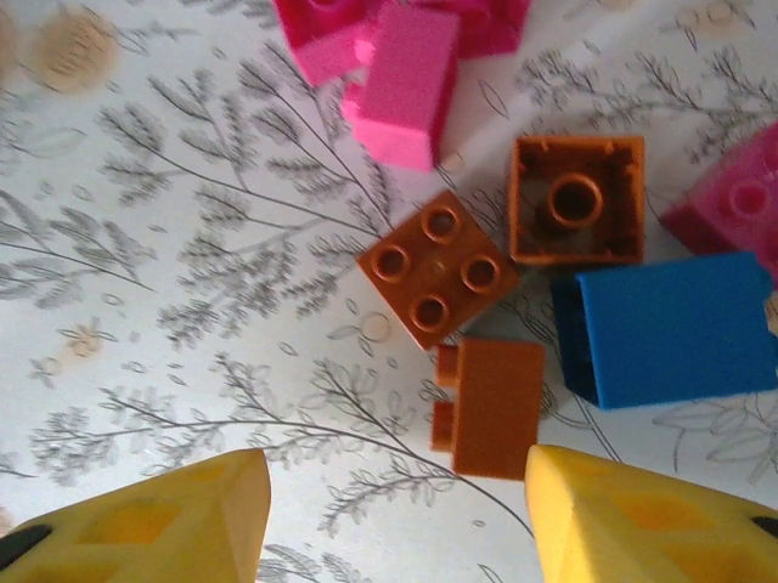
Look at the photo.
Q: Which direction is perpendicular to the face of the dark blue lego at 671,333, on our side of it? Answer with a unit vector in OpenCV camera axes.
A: [-0.10, -0.06, -0.99]
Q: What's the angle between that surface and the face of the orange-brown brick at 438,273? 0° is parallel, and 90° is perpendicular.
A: 2°
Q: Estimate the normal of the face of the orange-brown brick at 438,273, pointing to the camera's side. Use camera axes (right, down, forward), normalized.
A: [-0.12, -0.04, -0.99]
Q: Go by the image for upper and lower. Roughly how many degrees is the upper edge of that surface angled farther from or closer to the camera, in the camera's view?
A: Farther by 4°
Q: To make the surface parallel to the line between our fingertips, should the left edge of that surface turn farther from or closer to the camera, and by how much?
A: Turn it closer to the camera by 6°
